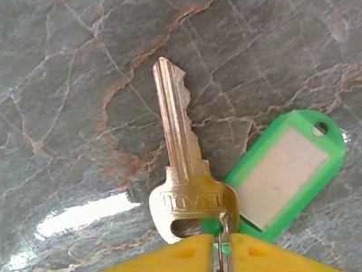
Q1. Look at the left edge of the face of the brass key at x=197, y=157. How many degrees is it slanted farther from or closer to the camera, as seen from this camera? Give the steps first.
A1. Normal (right, down, forward): [-0.11, 0.29, -0.95]
Result: 4° farther from the camera

